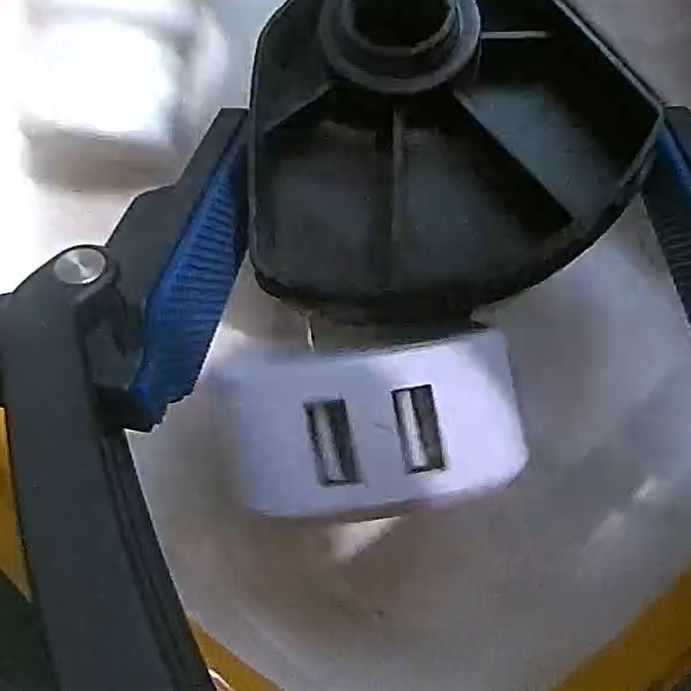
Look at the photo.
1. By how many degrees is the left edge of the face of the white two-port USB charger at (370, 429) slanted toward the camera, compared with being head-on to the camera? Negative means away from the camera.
6
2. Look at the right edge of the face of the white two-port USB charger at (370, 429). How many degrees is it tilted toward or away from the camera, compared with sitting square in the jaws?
Away by 11 deg.
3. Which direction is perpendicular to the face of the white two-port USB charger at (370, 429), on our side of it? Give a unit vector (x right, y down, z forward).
x=0.07, y=-0.02, z=-1.00
